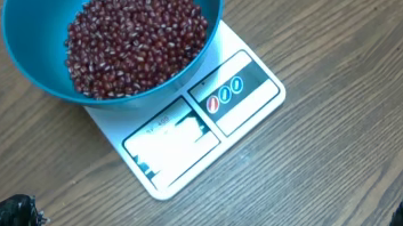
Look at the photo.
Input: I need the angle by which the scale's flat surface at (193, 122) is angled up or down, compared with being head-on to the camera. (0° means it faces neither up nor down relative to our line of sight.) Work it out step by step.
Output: Normal (right, down, forward): [0.01, -0.24, -0.97]
Result: up by 12 deg
